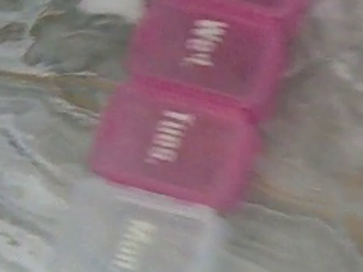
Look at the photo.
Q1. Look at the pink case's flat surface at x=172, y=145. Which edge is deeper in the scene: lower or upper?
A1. Upper

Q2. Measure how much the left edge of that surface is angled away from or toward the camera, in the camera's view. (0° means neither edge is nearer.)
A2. Away by 18 degrees

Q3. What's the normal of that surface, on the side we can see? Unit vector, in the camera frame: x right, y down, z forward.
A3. [-0.29, -0.26, -0.92]

